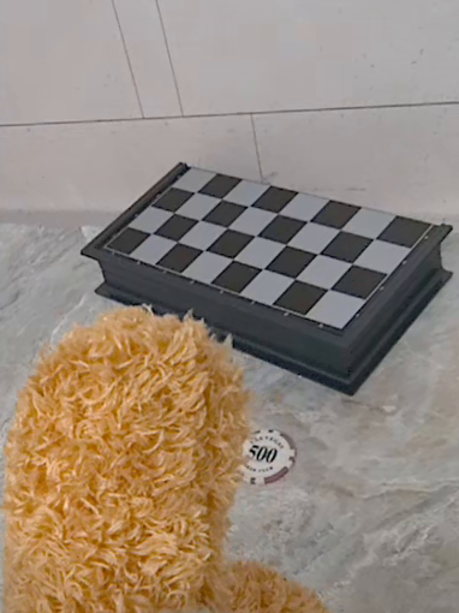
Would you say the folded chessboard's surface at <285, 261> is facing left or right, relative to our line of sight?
Left.
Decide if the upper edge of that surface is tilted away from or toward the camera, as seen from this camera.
Away.
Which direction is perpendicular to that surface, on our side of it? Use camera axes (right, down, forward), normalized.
(-0.21, -0.76, -0.62)
